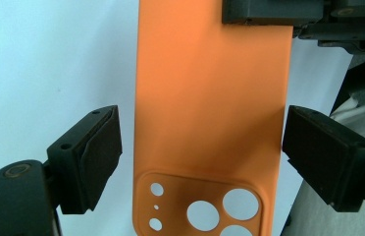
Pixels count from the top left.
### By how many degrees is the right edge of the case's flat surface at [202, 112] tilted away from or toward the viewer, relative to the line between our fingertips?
6 degrees toward.

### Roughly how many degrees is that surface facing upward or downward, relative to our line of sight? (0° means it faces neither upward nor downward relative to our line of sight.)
2 degrees down.

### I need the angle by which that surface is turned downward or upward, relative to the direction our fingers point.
14 degrees up.

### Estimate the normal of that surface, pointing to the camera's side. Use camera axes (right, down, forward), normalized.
(-0.13, 0.07, -0.99)

